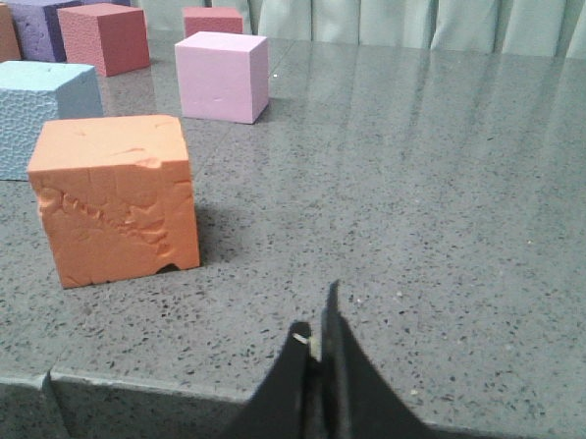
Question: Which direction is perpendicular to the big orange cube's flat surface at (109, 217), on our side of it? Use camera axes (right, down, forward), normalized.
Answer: [0.29, 0.49, -0.82]

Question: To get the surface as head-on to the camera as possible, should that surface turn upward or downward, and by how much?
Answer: turn it up by 29°

